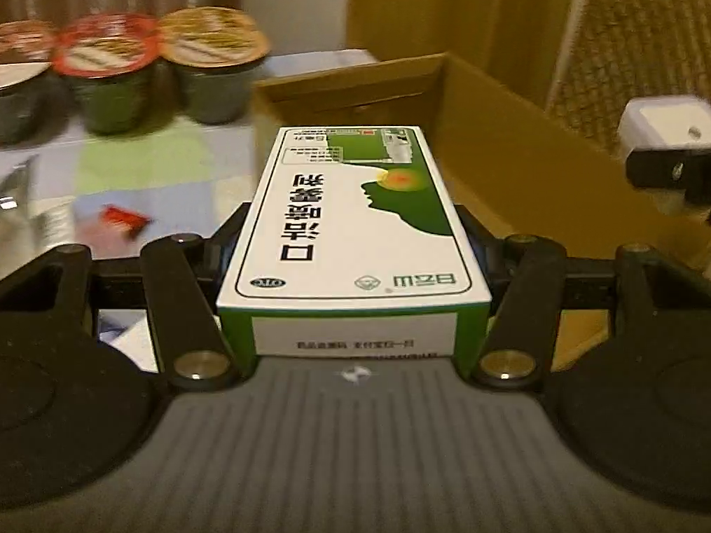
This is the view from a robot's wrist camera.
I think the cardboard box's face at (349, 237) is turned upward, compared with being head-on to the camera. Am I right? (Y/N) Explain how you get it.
Normal (right, down, forward): (0.00, -0.80, -0.60)
Result: Y
